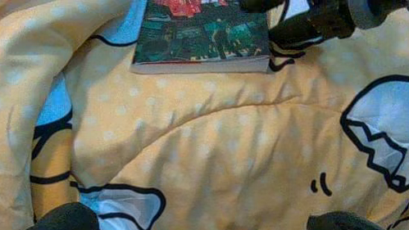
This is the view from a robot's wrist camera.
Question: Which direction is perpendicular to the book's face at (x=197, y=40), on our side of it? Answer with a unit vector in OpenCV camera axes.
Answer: (0.01, -0.67, -0.75)

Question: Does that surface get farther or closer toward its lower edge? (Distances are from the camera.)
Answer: Closer

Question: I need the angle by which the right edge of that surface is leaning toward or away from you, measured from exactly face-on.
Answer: 2 deg toward me

